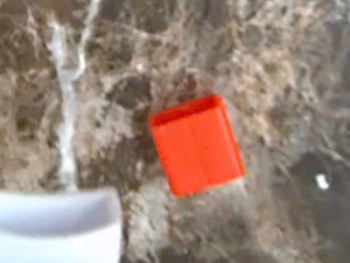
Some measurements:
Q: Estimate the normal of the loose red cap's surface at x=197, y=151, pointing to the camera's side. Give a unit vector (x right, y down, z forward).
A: (0.11, 0.40, -0.91)
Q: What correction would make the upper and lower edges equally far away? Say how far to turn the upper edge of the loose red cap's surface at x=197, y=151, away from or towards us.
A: Turn it 25° away from us
